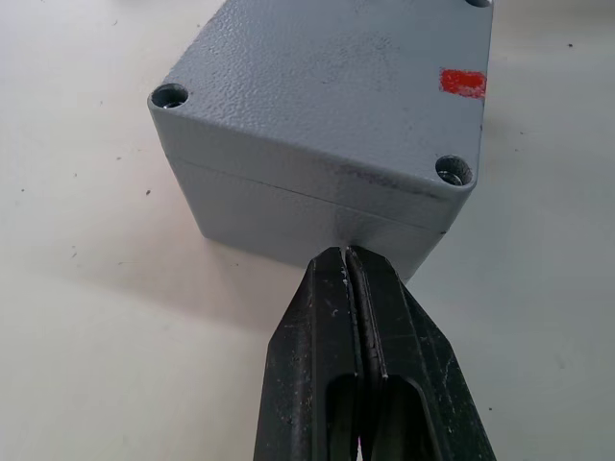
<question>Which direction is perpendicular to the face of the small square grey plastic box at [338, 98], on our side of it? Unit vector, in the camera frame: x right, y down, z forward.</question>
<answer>x=0.07, y=-0.50, z=-0.86</answer>
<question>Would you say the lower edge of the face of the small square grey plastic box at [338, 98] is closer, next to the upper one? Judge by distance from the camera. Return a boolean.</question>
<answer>true</answer>
